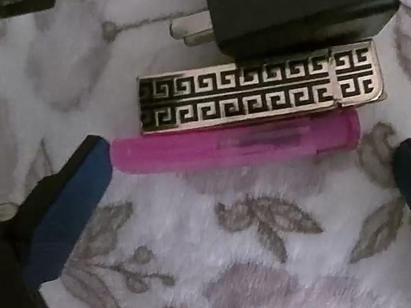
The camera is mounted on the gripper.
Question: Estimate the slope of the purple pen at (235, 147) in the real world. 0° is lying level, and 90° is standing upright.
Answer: 1 degree

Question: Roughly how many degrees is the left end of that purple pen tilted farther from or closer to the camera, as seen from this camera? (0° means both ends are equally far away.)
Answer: farther from the camera by 11 degrees

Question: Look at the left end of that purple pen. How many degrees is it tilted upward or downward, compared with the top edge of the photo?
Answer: downward by 7 degrees

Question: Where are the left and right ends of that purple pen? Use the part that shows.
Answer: (110, 158) and (360, 127)

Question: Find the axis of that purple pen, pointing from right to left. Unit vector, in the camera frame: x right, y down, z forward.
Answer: [-0.96, 0.11, 0.26]

